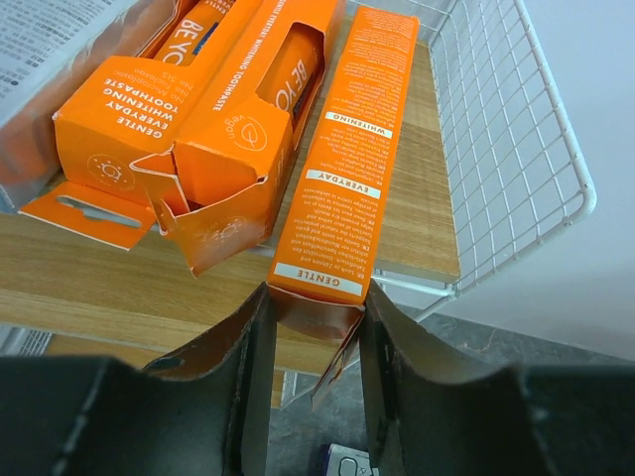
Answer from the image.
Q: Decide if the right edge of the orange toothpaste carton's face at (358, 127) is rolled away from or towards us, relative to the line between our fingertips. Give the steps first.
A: Normal (right, down, forward): (0.12, -0.47, -0.87)
Line between the fingertips: (1.00, -0.01, -0.02)
Result: away
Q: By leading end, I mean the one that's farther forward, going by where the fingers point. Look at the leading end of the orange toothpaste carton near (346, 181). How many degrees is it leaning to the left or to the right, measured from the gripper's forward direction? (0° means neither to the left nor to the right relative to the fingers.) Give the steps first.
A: Ends: upper (391, 11); lower (305, 333)
Axis, lower to upper (right, down, forward): (0.24, -0.85, 0.47)
Fingers: (0.01, -0.77, 0.64)
Result: 14 deg right
